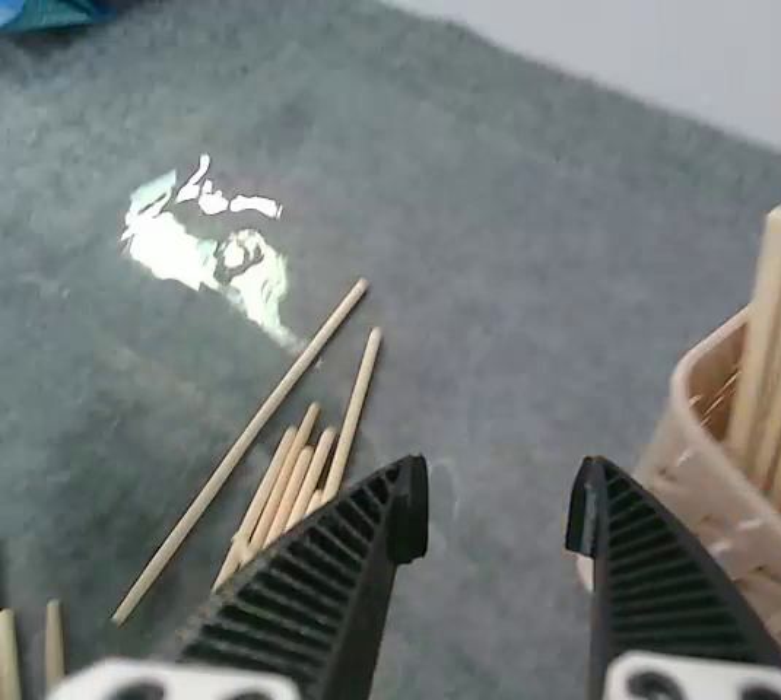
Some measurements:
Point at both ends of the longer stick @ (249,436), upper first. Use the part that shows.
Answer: (363,280) and (114,622)
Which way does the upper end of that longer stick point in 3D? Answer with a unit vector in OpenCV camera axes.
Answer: [0.50, -0.77, 0.39]
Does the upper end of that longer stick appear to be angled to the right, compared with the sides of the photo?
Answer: Yes.
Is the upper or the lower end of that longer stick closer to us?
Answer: Lower.
